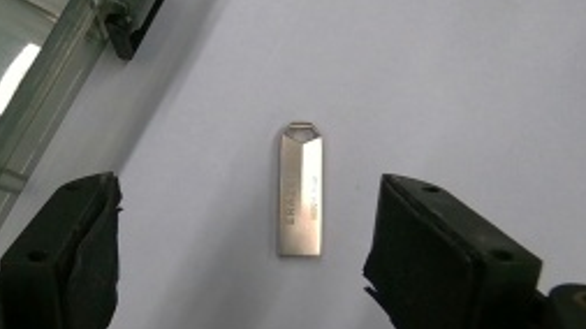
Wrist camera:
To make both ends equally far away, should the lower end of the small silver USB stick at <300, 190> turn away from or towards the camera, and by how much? Turn it away from the camera by 5 degrees.
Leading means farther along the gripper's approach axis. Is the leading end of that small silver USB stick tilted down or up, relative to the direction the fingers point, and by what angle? Up by 70 degrees.
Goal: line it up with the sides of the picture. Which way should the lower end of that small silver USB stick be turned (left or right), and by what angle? Turn it right by 2 degrees.
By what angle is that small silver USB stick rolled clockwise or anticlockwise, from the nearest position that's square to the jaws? Clockwise by 2 degrees.
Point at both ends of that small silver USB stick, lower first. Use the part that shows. <298, 256> and <302, 123>
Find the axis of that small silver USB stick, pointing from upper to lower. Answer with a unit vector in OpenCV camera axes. x=-0.03, y=0.99, z=-0.14
